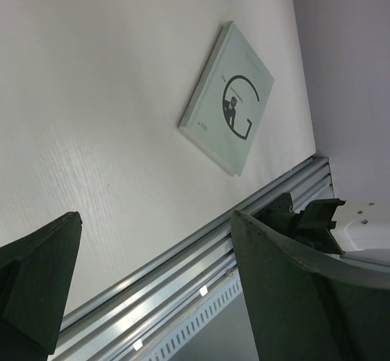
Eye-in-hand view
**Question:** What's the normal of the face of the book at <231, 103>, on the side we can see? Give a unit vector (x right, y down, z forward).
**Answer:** (0.70, 0.02, -0.71)

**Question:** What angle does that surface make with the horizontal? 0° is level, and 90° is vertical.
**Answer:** 0°

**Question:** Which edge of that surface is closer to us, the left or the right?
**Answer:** The left edge

